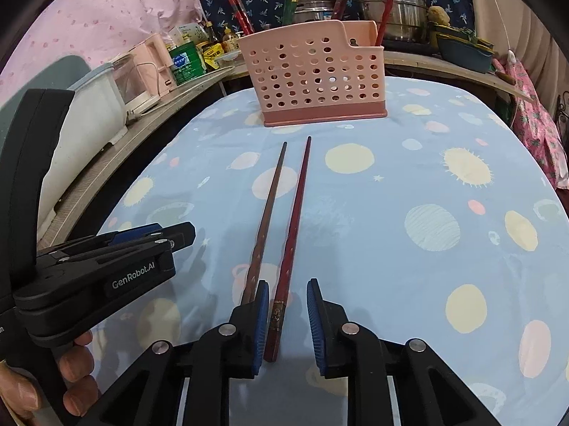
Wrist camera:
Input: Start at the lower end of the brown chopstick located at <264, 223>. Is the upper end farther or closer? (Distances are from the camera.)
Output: farther
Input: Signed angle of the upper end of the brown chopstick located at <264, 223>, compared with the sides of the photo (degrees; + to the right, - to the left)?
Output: 13
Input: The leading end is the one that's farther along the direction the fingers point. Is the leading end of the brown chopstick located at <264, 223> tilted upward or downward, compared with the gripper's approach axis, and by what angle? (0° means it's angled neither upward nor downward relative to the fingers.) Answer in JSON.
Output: {"direction": "up", "degrees": 40}
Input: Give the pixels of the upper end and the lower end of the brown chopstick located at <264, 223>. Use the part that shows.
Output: <285, 142> and <246, 305>
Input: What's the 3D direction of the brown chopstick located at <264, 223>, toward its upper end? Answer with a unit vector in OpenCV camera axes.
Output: x=0.13, y=-0.75, z=0.64
